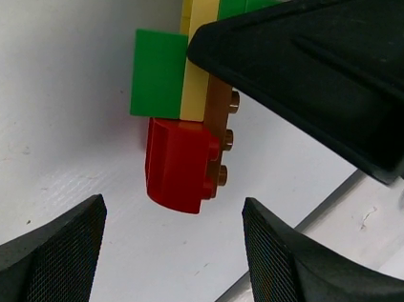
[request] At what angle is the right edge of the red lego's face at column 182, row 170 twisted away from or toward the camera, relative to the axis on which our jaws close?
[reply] away by 2°
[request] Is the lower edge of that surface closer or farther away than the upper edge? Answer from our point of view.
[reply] farther away
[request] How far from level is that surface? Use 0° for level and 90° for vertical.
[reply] 24°
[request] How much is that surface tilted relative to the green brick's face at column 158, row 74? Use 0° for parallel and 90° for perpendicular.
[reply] 7°
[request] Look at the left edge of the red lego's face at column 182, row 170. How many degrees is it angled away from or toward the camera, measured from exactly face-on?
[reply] toward by 1°
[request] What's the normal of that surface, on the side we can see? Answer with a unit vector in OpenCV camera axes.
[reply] (0.06, 0.27, -0.96)
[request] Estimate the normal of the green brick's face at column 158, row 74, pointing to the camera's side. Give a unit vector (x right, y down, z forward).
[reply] (0.19, 0.28, -0.94)
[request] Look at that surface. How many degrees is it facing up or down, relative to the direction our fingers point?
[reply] up by 33°
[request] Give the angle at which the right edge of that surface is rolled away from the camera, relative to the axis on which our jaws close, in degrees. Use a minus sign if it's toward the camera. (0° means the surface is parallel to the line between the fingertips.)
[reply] 9
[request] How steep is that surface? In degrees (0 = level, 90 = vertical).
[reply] 17°
